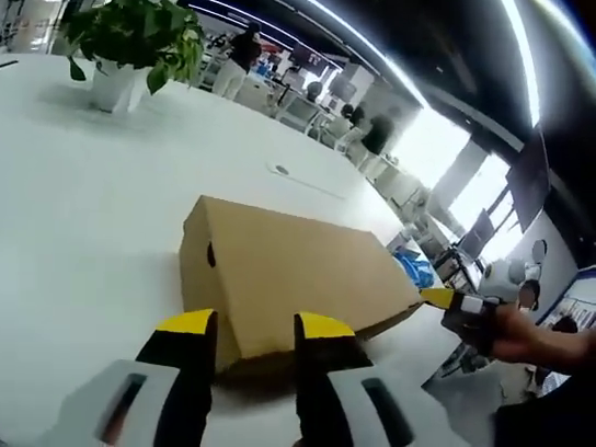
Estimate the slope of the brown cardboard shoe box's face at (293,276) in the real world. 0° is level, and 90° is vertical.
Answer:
2°.
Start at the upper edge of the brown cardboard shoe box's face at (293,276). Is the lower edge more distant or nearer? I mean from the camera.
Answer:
Nearer.
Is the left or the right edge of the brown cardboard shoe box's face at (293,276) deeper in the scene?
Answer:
The right edge.
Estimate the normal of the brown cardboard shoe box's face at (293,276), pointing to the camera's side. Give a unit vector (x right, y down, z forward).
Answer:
(0.52, -0.71, -0.48)
